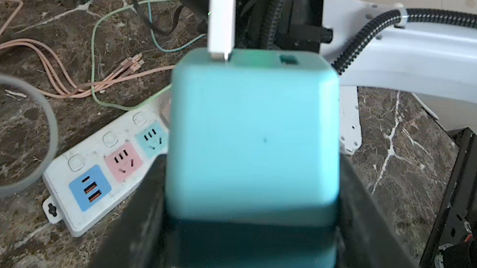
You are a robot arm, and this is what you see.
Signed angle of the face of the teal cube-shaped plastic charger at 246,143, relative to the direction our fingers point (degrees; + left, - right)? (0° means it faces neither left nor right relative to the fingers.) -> 2
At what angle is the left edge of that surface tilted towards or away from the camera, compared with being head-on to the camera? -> 2° away
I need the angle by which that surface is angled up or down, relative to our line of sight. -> 21° down
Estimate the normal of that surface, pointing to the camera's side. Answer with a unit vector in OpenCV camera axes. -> (-0.05, 0.34, -0.94)
